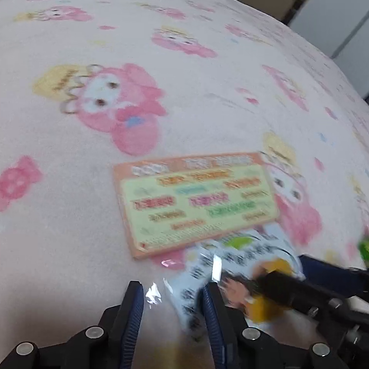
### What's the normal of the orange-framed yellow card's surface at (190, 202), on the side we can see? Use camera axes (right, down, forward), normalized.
[0.39, -0.49, -0.78]

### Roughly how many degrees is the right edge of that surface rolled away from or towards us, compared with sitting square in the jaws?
19° away.

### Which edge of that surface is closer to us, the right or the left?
Left.

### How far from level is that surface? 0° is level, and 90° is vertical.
0°.

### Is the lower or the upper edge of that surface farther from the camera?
Upper.

